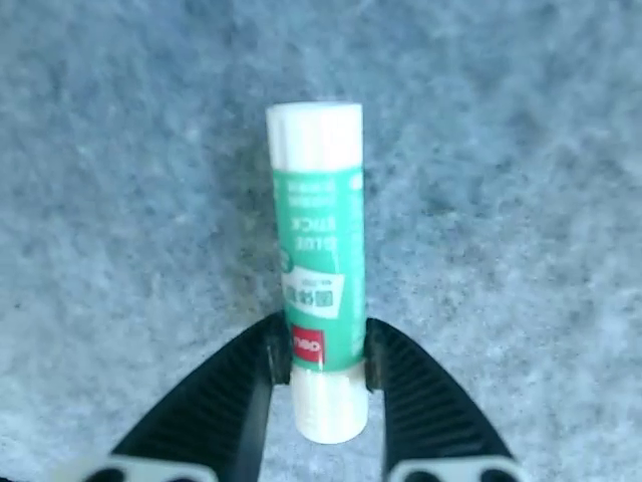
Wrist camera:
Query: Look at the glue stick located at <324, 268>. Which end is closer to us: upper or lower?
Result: upper
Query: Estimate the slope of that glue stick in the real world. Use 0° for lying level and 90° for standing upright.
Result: 3°
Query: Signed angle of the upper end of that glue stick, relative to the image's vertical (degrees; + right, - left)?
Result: -4
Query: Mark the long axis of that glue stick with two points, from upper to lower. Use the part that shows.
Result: <311, 101> and <337, 443>
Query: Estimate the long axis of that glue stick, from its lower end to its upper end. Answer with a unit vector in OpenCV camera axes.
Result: (-0.07, -0.92, -0.39)
